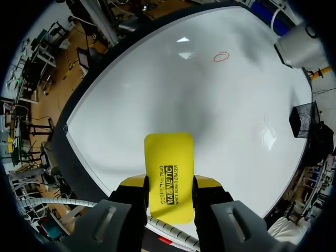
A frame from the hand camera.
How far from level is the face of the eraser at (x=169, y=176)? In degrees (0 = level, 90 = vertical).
7 degrees
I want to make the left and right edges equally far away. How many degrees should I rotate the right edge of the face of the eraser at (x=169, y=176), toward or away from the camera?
Turn it 2 degrees away from the camera
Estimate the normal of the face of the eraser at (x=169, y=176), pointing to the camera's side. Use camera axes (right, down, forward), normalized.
(-0.05, -0.18, -0.98)
